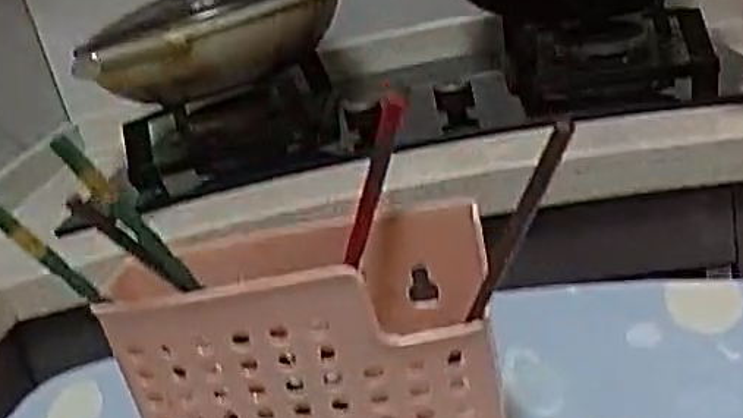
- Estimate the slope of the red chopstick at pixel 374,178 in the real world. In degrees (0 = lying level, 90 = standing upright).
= 63°
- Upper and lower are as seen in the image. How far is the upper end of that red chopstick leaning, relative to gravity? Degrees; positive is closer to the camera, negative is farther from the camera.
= 6
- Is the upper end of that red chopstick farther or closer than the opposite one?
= closer
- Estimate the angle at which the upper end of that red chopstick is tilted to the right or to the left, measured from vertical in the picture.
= 15° to the right
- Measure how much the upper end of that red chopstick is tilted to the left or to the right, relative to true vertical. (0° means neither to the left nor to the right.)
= 26° to the right
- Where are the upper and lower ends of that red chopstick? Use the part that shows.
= 397,91 and 351,266
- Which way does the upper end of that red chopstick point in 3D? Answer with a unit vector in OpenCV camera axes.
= x=0.24, y=-0.90, z=-0.37
